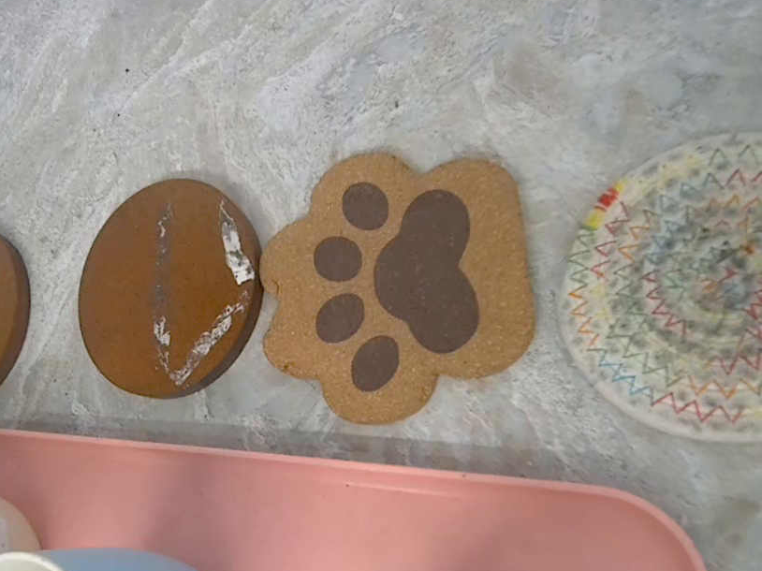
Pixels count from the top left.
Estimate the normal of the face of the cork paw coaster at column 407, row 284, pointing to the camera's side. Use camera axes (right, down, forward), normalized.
[-0.30, -0.30, -0.91]
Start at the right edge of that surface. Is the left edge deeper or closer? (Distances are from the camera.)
deeper
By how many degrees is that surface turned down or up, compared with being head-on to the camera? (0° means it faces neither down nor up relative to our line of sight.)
18° up
